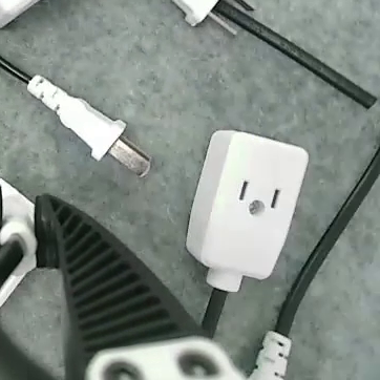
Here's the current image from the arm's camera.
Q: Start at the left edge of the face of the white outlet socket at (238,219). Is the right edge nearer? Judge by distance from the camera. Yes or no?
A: No
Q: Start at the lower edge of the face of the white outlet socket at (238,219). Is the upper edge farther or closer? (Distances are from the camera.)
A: Closer
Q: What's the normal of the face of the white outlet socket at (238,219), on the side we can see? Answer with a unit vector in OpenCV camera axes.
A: x=0.21, y=0.16, z=-0.97
